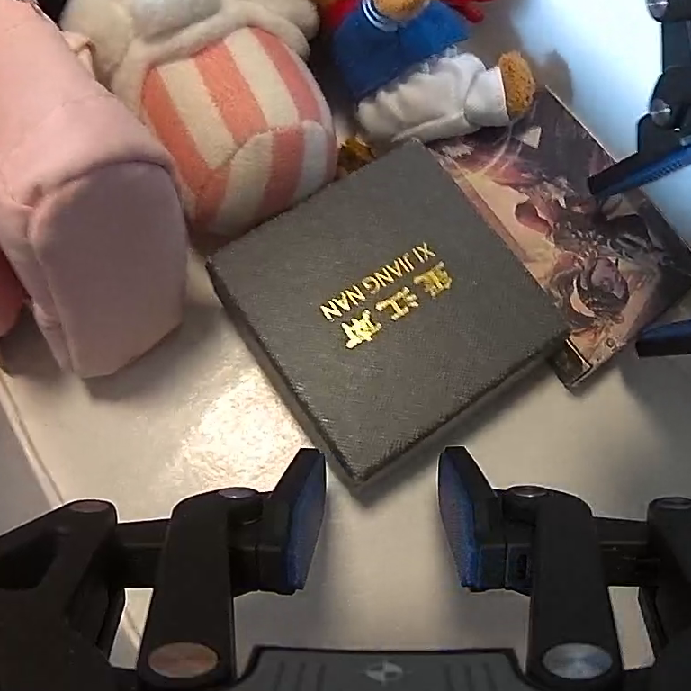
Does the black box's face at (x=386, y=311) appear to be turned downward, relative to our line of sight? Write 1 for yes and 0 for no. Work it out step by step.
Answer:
Normal (right, down, forward): (0.07, -0.27, -0.96)
Result: 0
